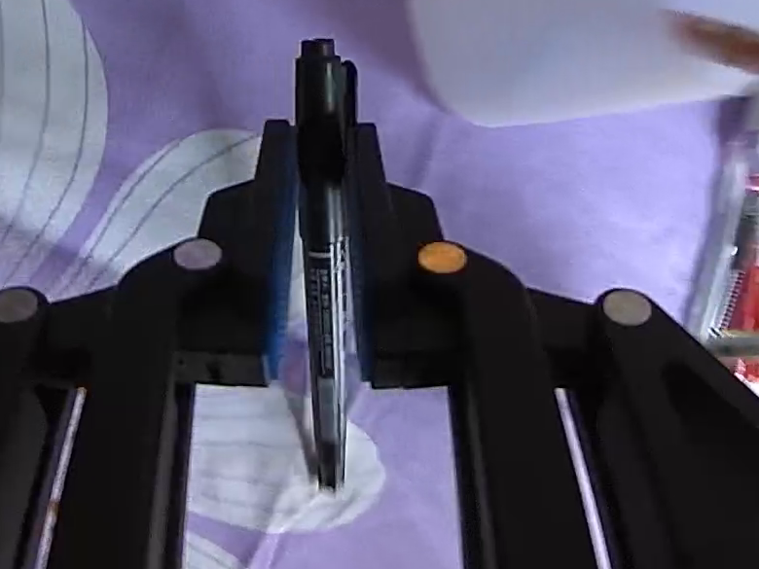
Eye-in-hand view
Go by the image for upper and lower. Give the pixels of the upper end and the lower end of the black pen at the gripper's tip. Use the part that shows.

(321, 39) and (330, 489)

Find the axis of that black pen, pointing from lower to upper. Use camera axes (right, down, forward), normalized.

[0.01, -0.86, -0.51]

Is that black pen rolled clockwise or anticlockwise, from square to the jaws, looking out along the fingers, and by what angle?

anticlockwise by 1 degree

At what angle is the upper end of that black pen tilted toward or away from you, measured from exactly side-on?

toward by 34 degrees

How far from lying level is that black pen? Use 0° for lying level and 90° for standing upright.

17 degrees

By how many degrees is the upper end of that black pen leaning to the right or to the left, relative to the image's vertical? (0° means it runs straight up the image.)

left by 1 degree

